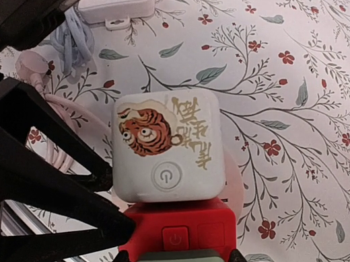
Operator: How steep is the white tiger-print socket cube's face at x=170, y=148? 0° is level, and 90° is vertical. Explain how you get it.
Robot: Normal (right, down, forward): x=-0.06, y=-0.19, z=-0.98
Up: x=-0.06, y=-0.19, z=-0.98
Result: 0°.
